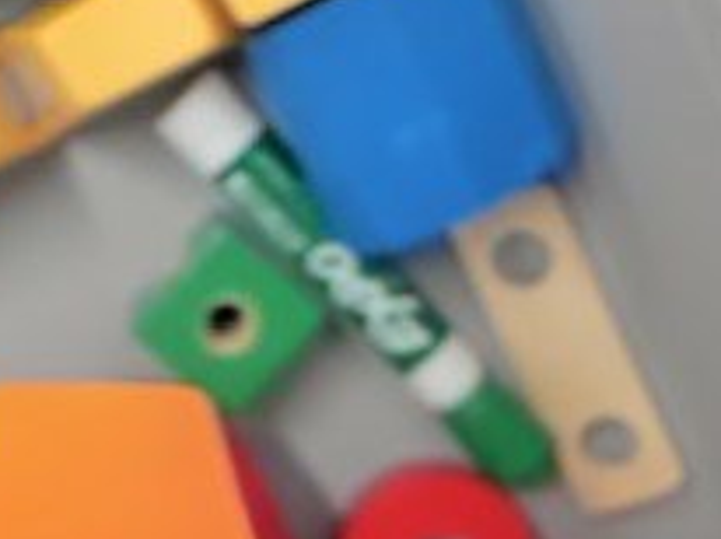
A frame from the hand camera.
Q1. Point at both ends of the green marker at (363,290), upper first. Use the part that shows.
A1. (180,98) and (545,480)

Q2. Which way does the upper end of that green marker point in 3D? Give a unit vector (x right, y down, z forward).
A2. x=-0.68, y=-0.71, z=-0.20

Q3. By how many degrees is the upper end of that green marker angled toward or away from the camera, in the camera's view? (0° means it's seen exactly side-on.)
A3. Toward by 12 degrees.

